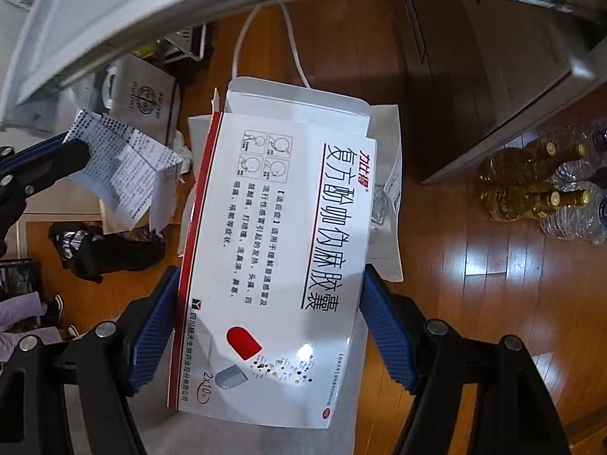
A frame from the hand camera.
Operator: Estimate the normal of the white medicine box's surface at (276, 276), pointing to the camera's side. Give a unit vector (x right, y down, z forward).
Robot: (0.15, -0.05, -0.99)
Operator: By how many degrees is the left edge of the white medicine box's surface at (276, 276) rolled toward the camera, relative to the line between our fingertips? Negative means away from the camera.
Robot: 3
